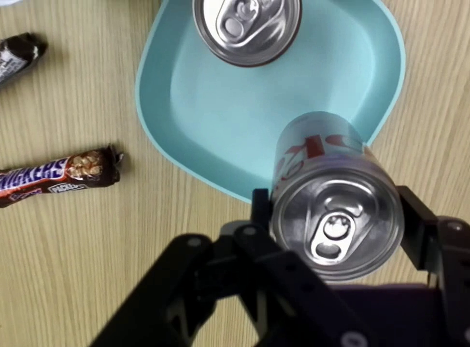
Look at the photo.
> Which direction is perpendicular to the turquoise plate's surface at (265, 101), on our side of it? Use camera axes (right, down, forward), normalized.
[-0.13, 0.36, -0.92]
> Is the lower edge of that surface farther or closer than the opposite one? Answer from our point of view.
farther
